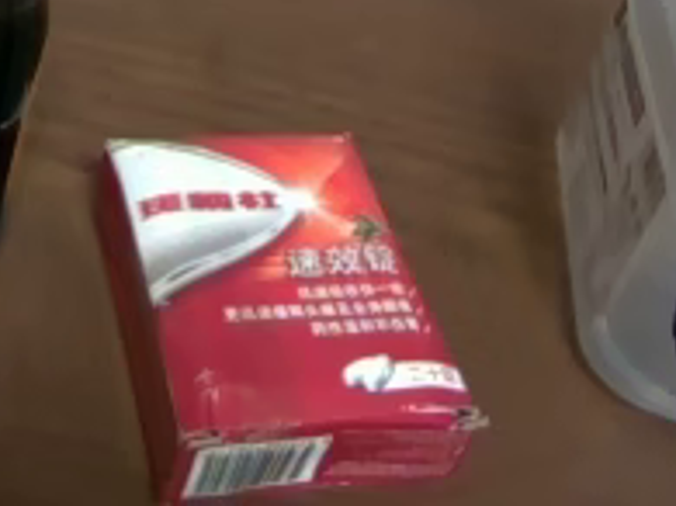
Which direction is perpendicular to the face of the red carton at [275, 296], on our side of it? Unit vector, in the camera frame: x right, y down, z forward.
[0.25, -0.65, -0.72]
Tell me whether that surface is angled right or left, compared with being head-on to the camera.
right
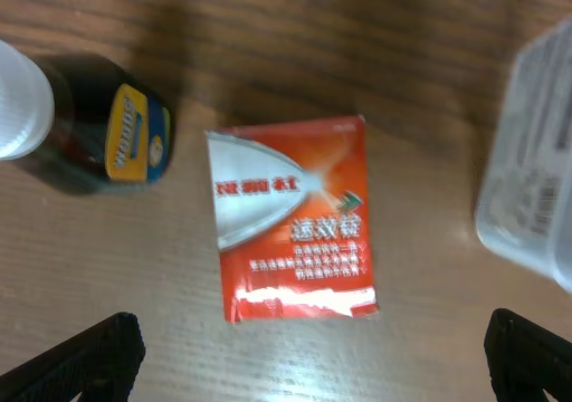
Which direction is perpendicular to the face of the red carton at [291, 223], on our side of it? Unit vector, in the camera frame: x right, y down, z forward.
[-0.07, 0.03, -1.00]
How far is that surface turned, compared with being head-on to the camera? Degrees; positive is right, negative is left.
-3
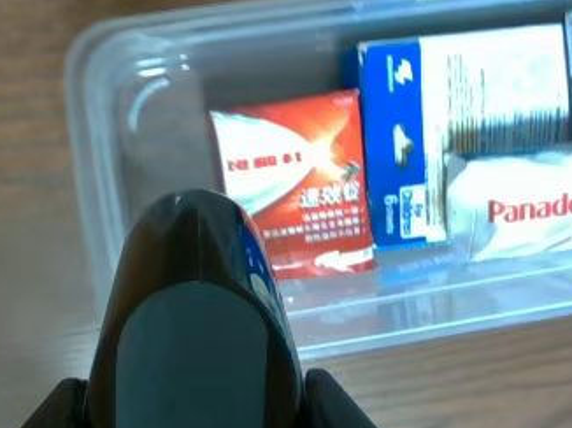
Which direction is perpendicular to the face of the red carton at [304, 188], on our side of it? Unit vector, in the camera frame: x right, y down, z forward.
[0.23, 0.13, -0.96]
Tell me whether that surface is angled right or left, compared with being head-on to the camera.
right
